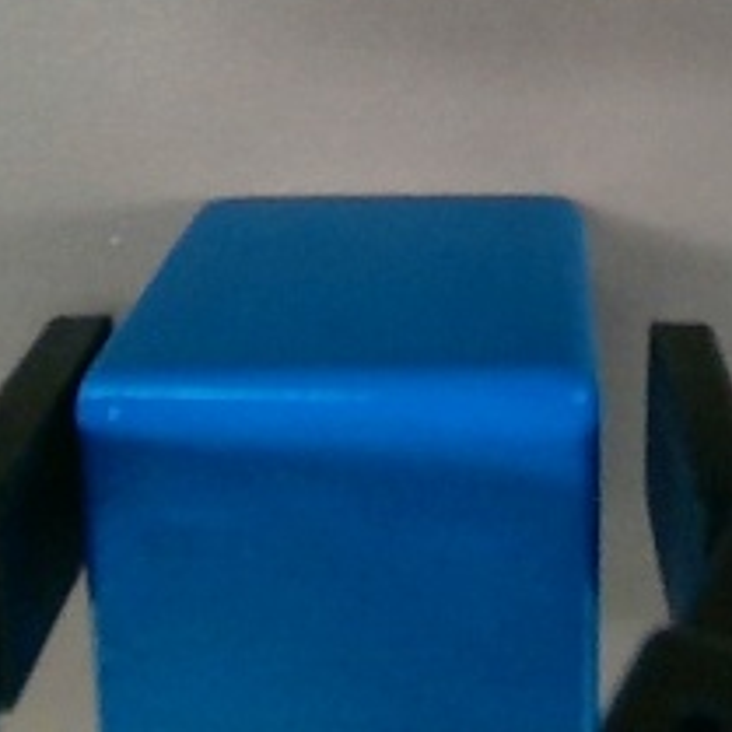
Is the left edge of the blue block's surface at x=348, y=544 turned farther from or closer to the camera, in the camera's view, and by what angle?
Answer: 3 degrees farther.
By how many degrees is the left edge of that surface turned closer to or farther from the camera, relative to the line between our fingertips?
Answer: 2 degrees closer.
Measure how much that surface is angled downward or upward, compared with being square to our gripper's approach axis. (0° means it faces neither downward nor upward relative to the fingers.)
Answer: 1 degree down.
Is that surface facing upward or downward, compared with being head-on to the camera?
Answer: Down.
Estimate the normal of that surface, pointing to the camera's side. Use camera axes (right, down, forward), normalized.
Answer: x=-0.04, y=0.45, z=-0.89
